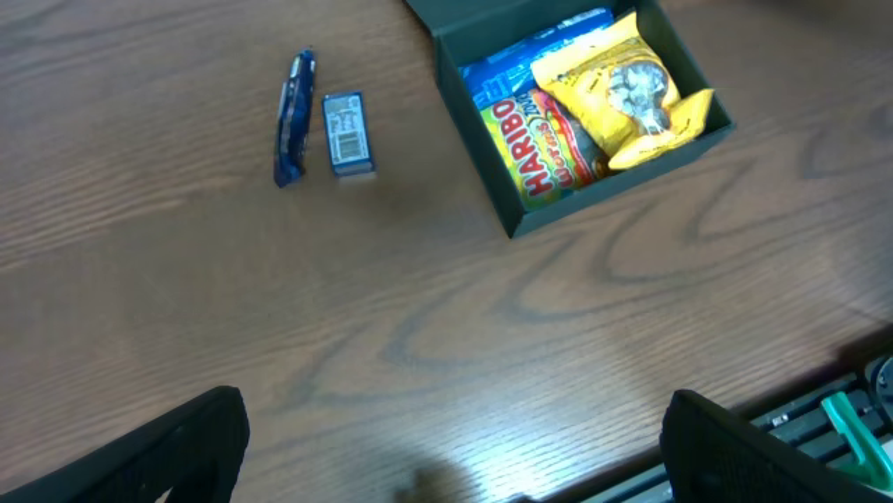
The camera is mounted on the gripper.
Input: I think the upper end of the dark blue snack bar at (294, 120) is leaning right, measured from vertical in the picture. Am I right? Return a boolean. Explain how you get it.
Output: Ends: upper (305, 48); lower (284, 187)
Result: True
